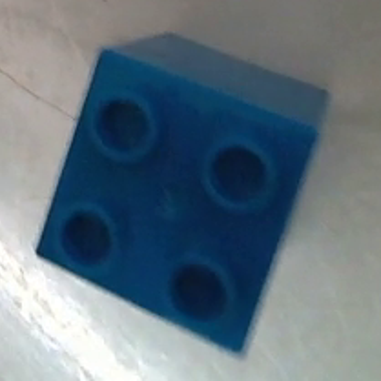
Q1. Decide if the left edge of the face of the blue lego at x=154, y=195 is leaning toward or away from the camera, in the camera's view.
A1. away

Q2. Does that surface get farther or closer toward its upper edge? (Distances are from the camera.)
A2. closer

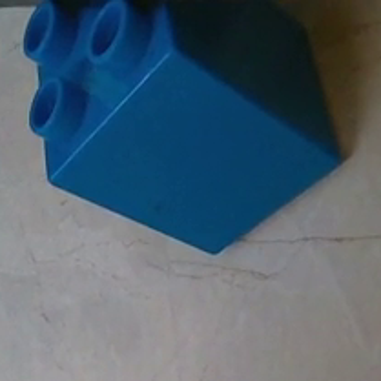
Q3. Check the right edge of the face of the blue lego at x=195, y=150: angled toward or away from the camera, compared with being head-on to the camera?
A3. away

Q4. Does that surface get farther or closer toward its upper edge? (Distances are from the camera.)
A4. closer

